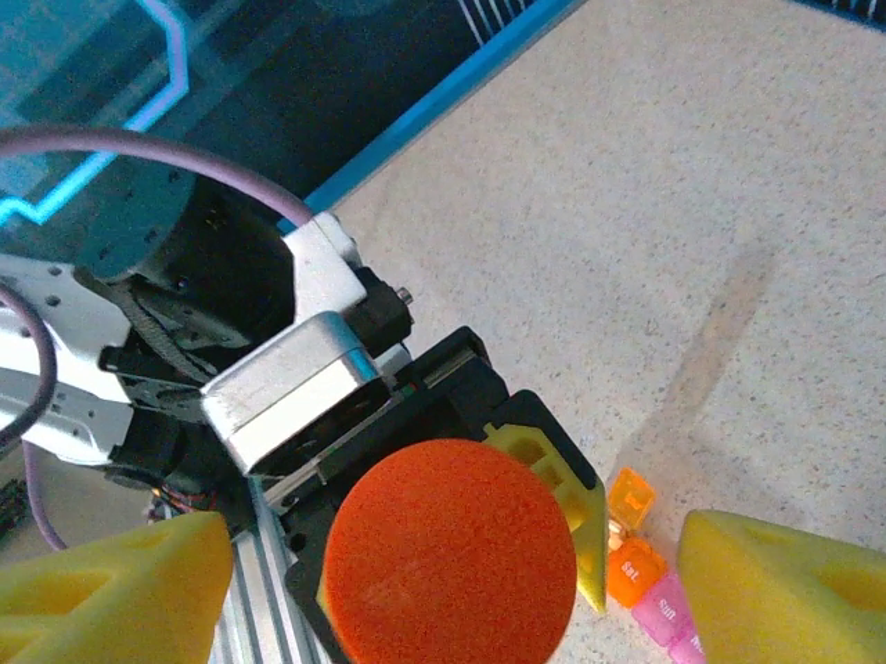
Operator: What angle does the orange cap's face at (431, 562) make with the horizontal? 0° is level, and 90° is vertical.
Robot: 25°
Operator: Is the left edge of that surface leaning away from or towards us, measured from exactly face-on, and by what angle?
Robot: 4° away
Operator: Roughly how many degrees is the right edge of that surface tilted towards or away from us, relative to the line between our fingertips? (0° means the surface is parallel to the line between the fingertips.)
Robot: 2° towards
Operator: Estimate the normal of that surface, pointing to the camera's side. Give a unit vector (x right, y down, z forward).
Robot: [-0.06, -0.37, -0.93]
